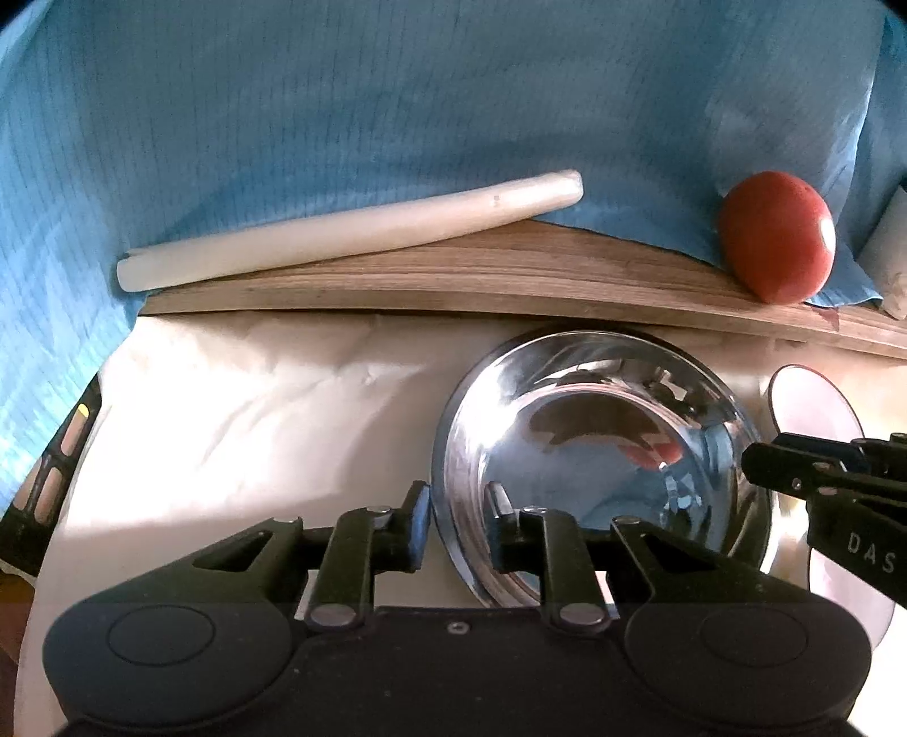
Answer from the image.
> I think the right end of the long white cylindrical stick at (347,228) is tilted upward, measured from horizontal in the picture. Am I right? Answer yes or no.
Yes
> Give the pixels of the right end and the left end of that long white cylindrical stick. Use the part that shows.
(583,204) and (120,288)
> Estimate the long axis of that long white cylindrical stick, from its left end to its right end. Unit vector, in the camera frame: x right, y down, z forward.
(0.98, -0.17, 0.13)
